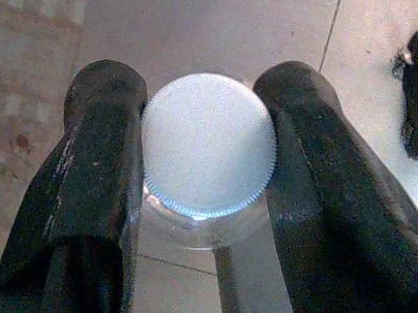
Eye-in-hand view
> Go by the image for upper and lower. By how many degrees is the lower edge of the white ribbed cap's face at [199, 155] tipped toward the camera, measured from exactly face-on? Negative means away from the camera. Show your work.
Normal (right, down, forward): x=0.06, y=0.01, z=-1.00
Result: 0
